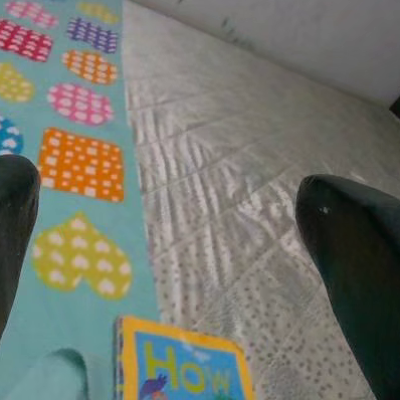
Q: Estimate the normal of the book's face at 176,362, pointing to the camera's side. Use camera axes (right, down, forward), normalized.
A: [0.50, -0.69, -0.53]
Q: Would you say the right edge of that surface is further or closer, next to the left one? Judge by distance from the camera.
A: further
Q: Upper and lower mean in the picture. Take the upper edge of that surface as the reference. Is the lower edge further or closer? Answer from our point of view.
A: closer
